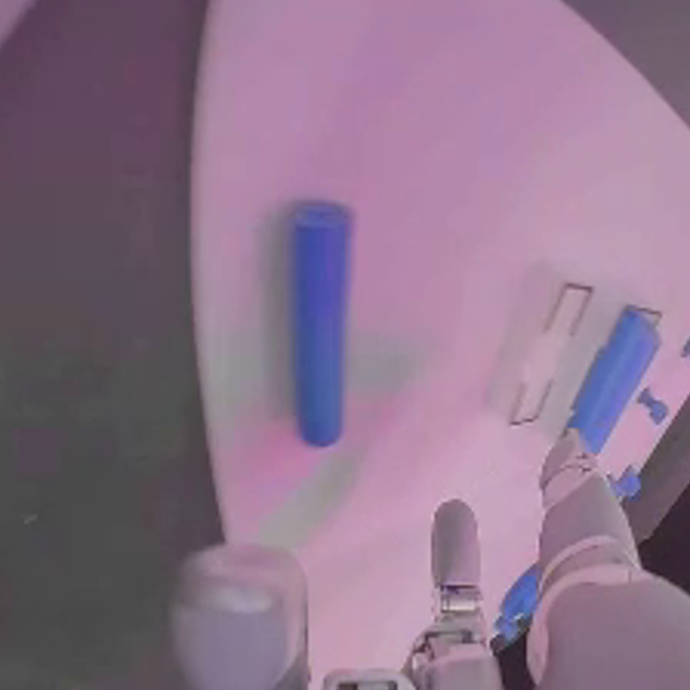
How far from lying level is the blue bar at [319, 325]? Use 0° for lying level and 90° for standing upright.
1 deg.

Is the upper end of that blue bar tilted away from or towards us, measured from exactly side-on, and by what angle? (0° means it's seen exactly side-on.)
30 deg towards.

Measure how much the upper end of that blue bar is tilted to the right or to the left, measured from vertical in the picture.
0 deg.

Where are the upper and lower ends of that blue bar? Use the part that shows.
[321, 201] and [322, 446]

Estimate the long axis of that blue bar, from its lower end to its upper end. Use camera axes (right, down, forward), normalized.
[0.01, -0.86, -0.51]

